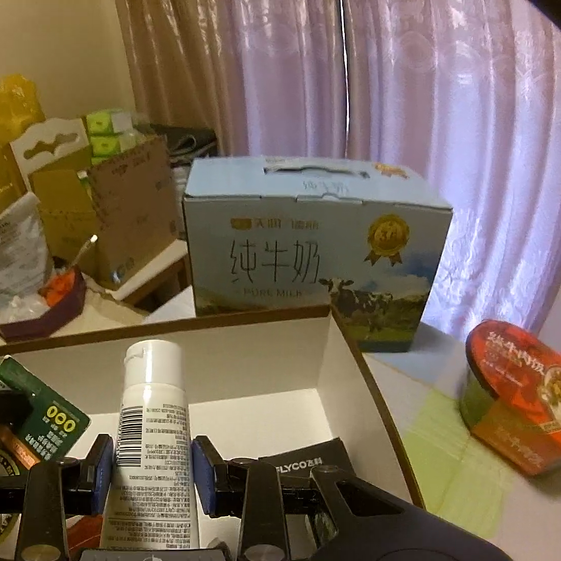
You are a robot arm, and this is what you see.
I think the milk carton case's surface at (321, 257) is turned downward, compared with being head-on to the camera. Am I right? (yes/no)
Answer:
Yes
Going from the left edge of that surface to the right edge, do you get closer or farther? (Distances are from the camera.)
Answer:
Farther
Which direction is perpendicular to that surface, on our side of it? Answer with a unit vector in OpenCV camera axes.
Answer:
(0.09, 0.58, -0.81)
